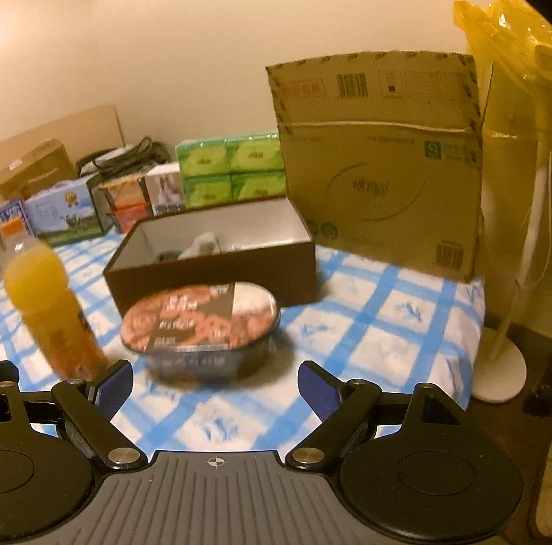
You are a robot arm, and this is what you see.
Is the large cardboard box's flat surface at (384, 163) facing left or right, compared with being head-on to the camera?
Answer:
Left.
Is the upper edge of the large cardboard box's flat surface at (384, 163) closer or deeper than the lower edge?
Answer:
Closer.
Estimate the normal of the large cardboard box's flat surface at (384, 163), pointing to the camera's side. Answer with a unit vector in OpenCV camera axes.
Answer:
[-0.58, 0.48, -0.65]
